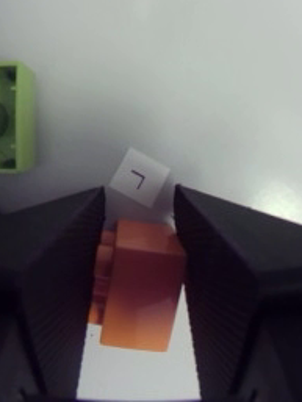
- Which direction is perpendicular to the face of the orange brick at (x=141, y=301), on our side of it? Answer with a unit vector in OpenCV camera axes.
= (0.06, 0.16, -0.99)
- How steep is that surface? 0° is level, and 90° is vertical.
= 3 degrees
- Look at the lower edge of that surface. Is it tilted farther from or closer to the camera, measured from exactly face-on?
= Farther
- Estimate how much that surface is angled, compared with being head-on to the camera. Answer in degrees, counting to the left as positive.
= -2
